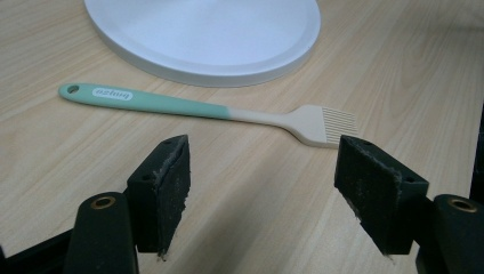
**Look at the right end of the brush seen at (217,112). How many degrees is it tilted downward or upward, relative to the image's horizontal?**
8 degrees down

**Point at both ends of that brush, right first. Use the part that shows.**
(357,131) and (58,89)

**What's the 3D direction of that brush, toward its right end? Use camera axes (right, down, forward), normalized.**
x=0.98, y=0.13, z=0.14

